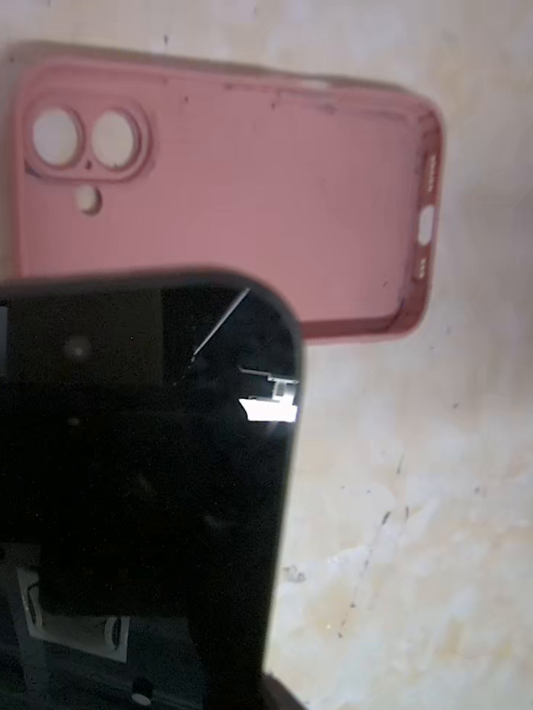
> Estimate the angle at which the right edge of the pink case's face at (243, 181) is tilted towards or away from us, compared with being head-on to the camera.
Away by 35°
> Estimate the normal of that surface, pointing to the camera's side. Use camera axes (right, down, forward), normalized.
x=0.61, y=0.08, z=-0.79
